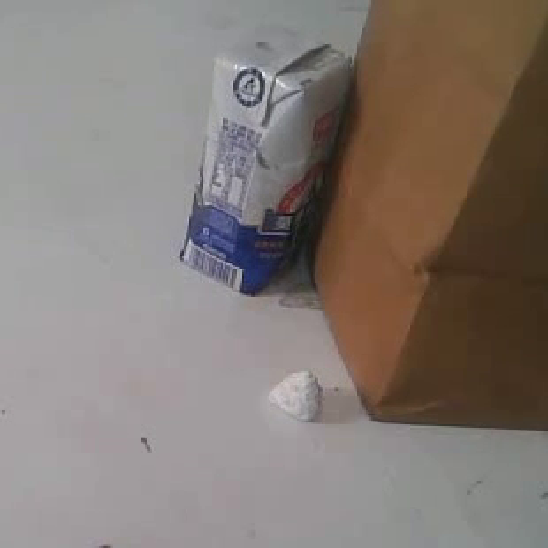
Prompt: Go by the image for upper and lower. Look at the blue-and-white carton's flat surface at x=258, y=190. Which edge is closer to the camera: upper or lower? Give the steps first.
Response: Normal (right, down, forward): [-0.29, 0.54, -0.79]
Result: upper

